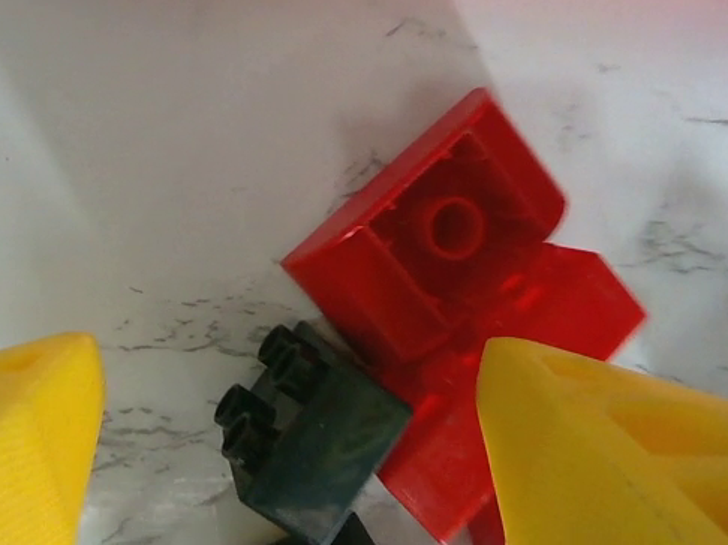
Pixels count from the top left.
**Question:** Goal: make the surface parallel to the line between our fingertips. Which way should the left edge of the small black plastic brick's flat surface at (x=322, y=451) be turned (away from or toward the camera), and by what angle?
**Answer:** turn it away from the camera by 11 degrees

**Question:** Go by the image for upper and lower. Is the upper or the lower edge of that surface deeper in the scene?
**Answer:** lower

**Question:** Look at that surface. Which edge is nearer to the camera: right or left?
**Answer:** left

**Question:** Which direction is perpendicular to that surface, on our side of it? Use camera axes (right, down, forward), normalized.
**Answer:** x=0.31, y=0.15, z=-0.94

